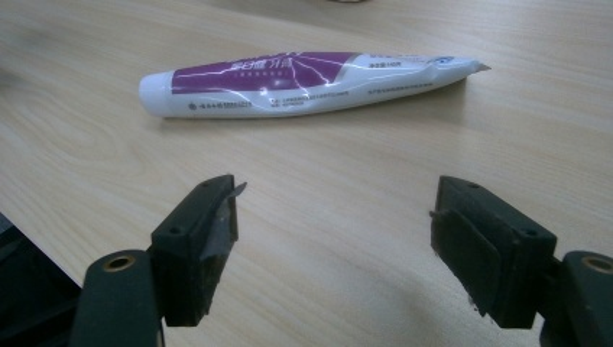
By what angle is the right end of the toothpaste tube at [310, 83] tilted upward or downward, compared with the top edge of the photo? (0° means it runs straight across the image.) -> Up by 5°.
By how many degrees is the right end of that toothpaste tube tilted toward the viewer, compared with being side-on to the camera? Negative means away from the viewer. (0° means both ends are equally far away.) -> 15
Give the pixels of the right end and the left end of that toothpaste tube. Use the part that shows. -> [487, 69] and [140, 99]
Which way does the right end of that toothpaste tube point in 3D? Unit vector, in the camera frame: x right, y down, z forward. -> [0.97, -0.02, -0.22]
